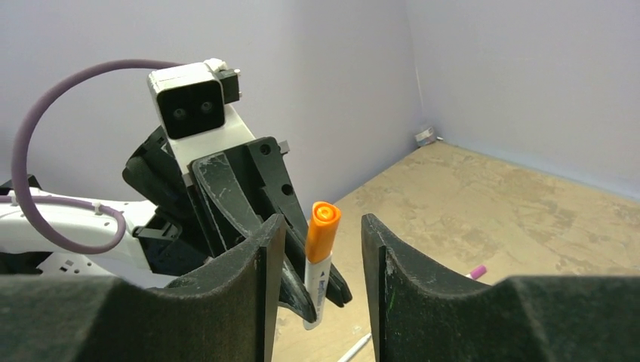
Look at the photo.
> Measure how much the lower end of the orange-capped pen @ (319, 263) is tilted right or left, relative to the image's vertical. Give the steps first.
Ends: lower (315, 330); upper (322, 201)
Result: left by 3°
